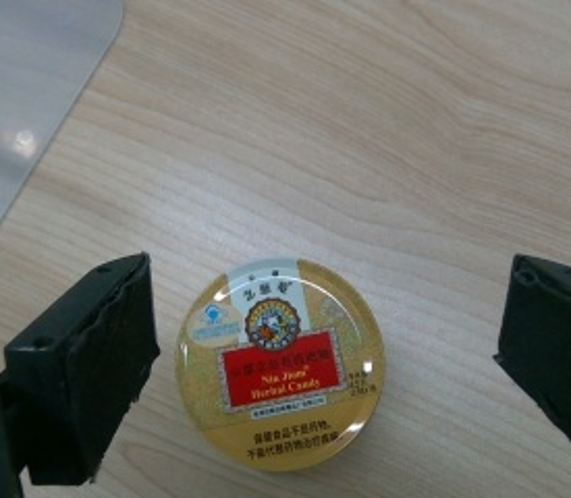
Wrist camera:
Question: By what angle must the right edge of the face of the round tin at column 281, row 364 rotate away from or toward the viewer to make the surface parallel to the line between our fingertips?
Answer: Turn it 1 deg toward the viewer

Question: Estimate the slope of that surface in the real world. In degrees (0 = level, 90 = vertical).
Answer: 1 deg

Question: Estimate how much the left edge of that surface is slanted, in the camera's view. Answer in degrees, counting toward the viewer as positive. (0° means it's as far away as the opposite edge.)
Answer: 1

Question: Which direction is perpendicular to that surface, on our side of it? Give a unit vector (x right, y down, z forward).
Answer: x=0.02, y=-0.25, z=-0.97

